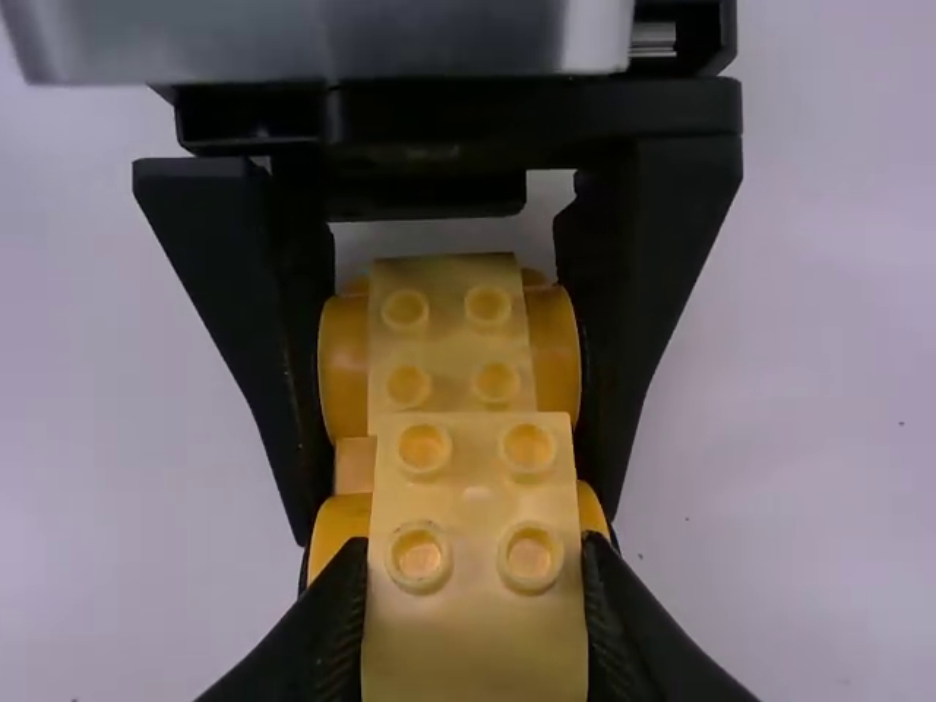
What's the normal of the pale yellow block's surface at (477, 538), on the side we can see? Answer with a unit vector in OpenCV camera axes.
[0.00, -0.47, -0.88]
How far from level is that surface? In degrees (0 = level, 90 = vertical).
1°.
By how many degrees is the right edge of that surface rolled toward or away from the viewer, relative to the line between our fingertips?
Away by 1°.
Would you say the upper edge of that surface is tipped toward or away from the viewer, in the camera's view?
Away.
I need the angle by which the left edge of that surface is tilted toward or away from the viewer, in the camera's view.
Toward by 1°.
